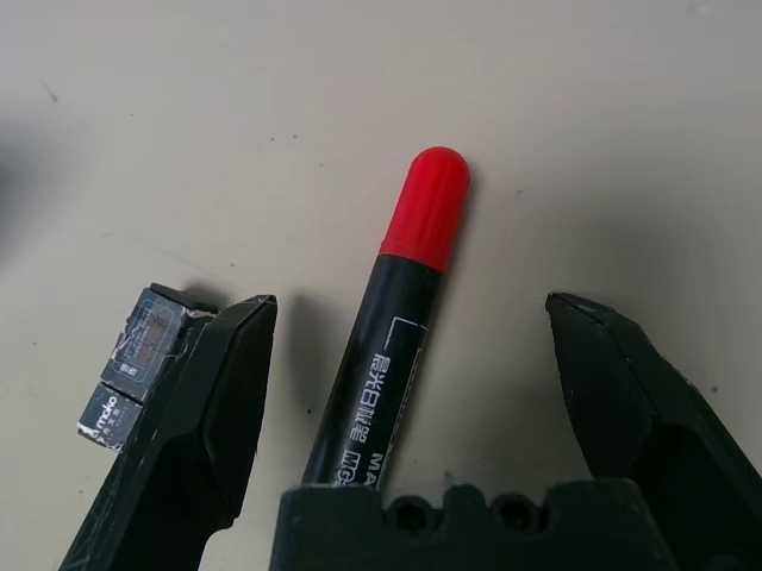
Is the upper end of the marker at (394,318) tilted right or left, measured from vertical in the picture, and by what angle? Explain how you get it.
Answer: Ends: upper (447,148); lower (339,494)
Result: 17° right
